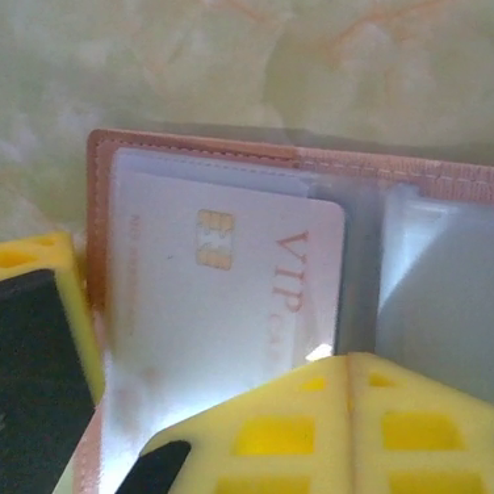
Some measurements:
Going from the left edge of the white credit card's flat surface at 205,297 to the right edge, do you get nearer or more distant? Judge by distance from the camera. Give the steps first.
Normal (right, down, forward): [-0.57, 0.18, -0.80]
Result: nearer
